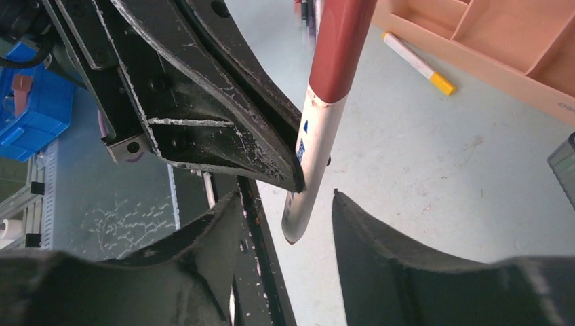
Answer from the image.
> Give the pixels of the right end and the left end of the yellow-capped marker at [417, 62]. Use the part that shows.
[453, 92] and [382, 33]
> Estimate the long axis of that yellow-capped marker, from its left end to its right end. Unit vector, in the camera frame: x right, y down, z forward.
x=0.45, y=0.74, z=-0.50
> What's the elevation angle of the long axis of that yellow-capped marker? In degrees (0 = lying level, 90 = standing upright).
2°
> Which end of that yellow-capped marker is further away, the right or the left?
Left
